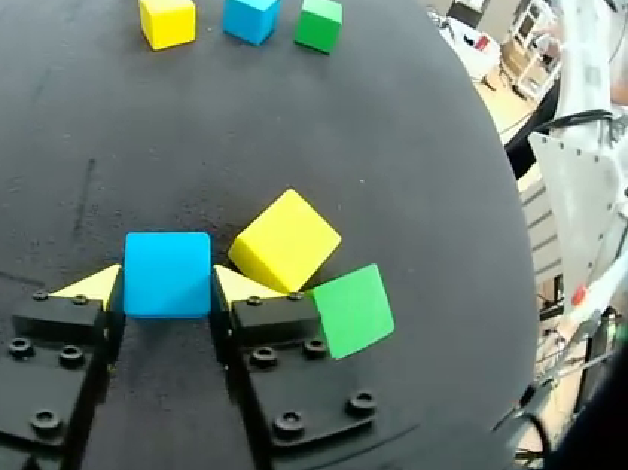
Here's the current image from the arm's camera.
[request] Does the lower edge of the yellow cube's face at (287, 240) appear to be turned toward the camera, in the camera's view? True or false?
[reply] true
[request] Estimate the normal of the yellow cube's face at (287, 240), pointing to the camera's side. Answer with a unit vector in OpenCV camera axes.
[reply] [0.35, -0.32, -0.88]
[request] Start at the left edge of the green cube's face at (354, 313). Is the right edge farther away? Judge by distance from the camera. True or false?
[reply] true
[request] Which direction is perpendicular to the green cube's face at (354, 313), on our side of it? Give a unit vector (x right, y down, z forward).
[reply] [0.36, -0.30, -0.88]
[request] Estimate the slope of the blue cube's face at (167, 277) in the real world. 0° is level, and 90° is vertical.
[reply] 1 degree
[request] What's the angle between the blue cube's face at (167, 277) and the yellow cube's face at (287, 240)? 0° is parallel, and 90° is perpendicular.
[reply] 3 degrees
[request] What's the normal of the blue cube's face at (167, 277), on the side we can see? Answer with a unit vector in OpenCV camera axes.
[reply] [0.38, -0.28, -0.88]
